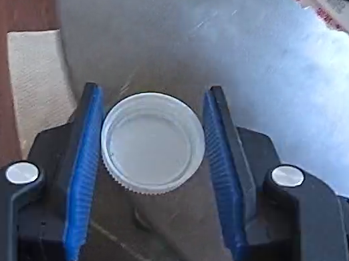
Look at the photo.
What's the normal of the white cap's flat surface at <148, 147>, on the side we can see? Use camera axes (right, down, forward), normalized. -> [0.28, -0.23, -0.93]
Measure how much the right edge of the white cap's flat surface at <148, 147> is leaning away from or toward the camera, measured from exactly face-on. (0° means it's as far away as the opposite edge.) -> Away by 13 degrees
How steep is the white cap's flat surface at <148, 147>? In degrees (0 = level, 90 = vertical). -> 12 degrees
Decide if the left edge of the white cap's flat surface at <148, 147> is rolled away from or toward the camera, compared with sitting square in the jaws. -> Toward
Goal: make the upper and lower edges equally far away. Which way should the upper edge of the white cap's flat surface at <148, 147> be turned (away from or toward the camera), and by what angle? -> Turn it toward the camera by 11 degrees
